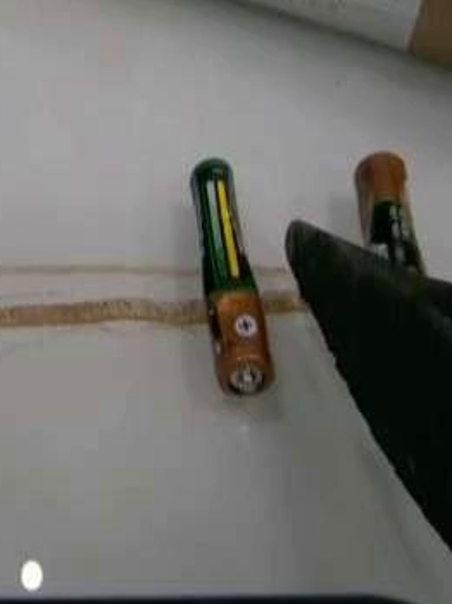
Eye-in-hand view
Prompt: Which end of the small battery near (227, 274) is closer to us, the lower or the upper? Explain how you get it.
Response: Ends: upper (207, 159); lower (249, 394)
Axis, lower to upper (right, down, forward): x=-0.16, y=-0.82, z=0.55
Result: Lower

